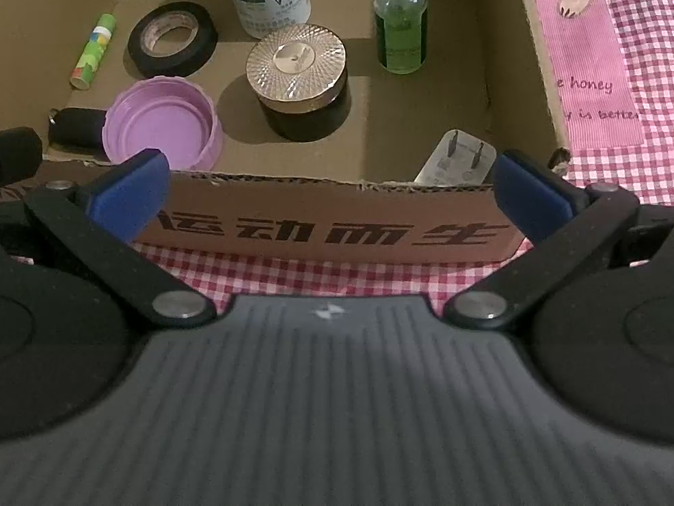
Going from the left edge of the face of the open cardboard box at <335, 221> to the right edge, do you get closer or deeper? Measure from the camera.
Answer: closer
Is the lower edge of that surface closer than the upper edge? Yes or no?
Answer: no
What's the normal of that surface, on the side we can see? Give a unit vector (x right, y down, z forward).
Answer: (-0.08, 0.96, -0.26)
